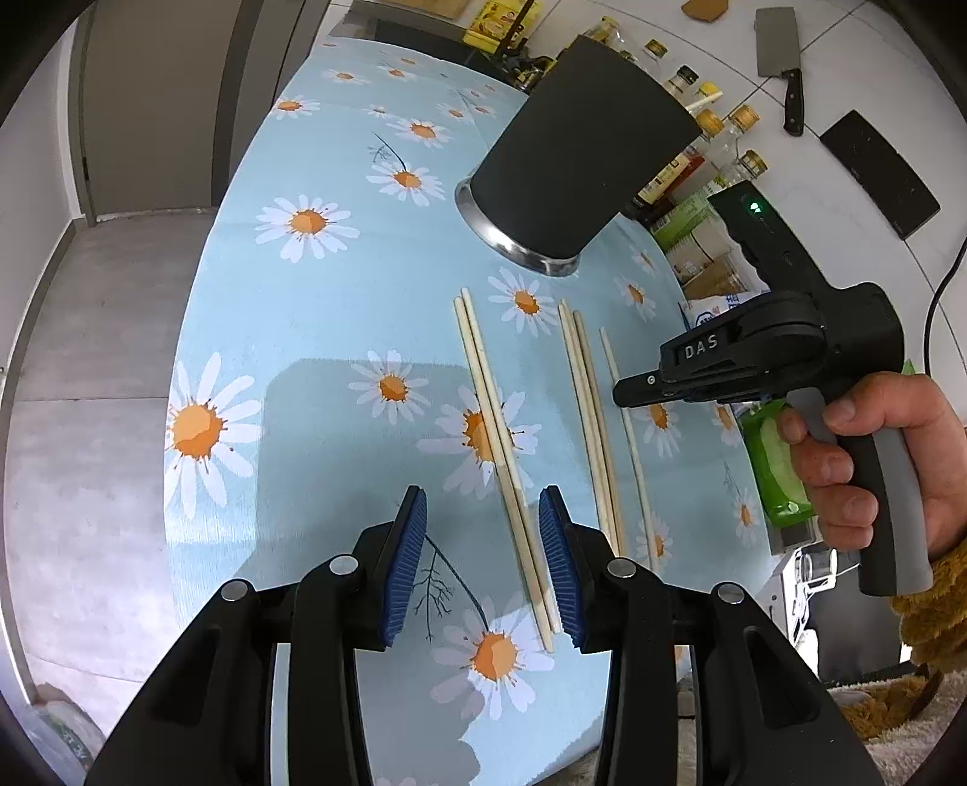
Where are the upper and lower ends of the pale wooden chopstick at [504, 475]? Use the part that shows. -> [457, 297] and [550, 652]
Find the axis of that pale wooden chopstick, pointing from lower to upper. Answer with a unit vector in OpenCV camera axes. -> [-0.24, -0.90, 0.35]
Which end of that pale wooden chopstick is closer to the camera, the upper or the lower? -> Lower
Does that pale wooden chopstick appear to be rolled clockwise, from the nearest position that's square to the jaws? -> No
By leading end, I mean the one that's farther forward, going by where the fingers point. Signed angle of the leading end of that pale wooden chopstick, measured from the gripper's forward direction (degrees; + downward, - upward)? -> -55
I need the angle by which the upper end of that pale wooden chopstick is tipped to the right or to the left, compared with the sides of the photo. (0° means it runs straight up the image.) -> Left by 15 degrees
